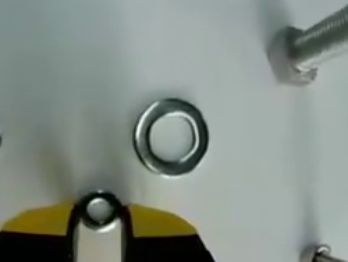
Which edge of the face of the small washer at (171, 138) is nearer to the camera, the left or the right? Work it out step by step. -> Normal (right, down, forward): (0.29, -0.04, -0.96)
Result: left
